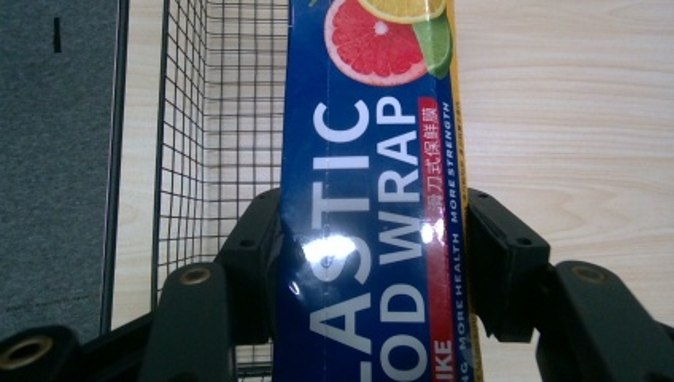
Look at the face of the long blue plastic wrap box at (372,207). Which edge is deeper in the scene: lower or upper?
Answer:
The upper edge
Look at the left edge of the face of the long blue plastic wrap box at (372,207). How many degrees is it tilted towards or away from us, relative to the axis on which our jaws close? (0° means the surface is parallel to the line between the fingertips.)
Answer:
4° away from us
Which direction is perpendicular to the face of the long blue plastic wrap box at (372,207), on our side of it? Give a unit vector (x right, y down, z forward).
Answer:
(-0.07, -0.22, -0.97)
